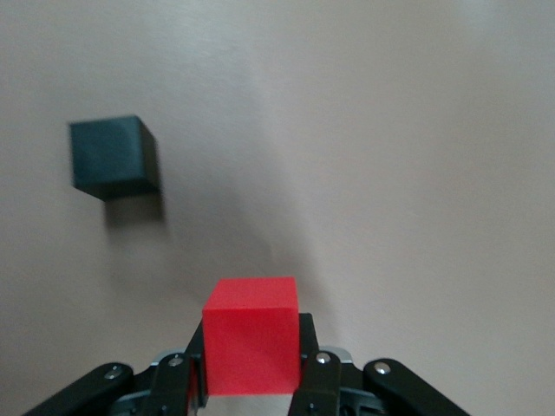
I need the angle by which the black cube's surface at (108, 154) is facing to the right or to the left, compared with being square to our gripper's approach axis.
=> to the right by 5 degrees
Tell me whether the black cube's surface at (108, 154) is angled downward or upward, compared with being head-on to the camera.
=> upward
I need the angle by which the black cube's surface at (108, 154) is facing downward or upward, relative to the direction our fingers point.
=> upward by 16 degrees
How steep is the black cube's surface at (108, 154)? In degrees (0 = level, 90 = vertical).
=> 2 degrees
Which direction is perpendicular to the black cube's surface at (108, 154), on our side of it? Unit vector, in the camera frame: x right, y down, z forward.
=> [0.09, -0.17, -0.98]
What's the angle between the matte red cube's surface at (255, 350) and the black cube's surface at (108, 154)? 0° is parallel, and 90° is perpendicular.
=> 14 degrees
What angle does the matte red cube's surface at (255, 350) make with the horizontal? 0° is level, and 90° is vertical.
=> 15 degrees
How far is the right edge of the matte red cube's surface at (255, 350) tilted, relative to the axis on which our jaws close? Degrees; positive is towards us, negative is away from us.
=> 0
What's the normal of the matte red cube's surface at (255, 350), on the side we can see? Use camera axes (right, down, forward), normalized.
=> [0.01, 0.06, -1.00]
